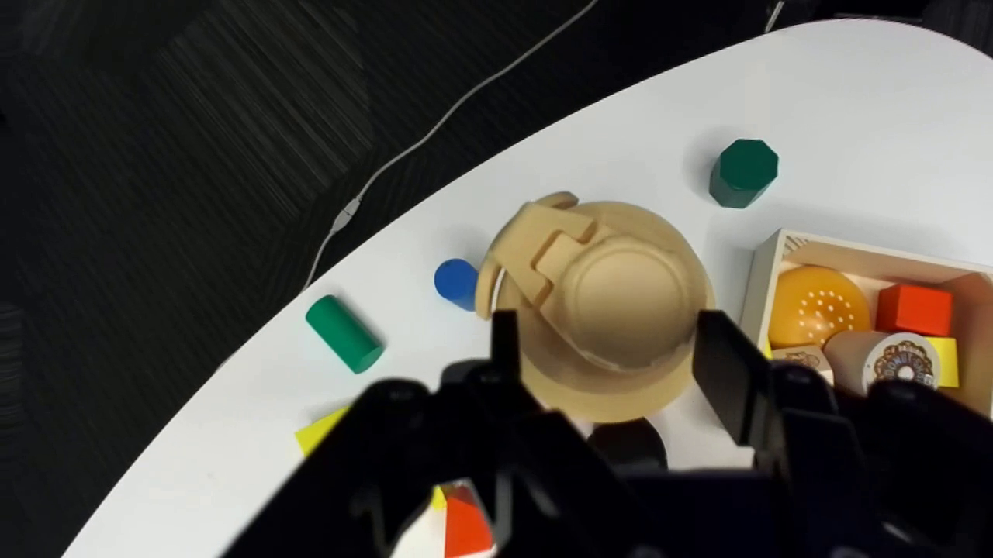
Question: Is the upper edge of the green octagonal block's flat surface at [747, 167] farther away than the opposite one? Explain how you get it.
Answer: Normal (right, down, forward): [-0.23, -0.16, -0.96]
Result: yes

